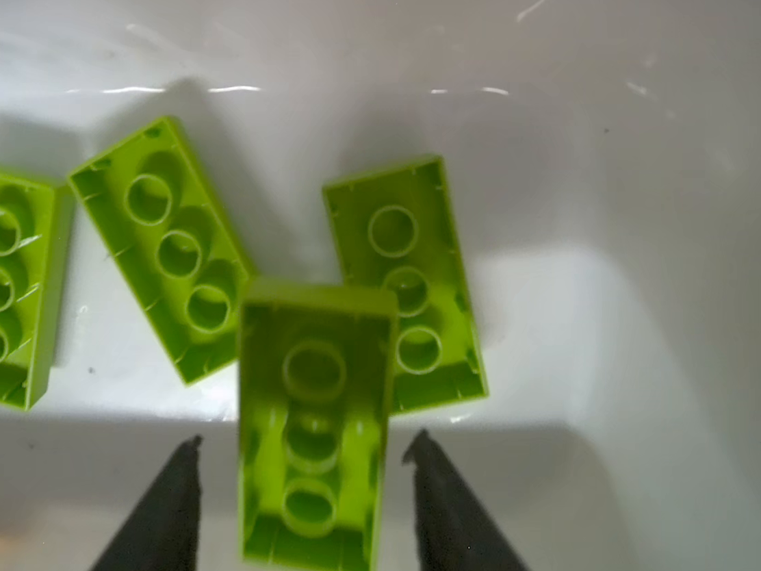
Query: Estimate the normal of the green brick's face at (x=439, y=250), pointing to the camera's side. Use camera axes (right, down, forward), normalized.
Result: (0.03, 0.34, -0.94)
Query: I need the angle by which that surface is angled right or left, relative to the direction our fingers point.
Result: 8 deg left
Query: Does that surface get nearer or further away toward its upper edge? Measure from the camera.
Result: Nearer
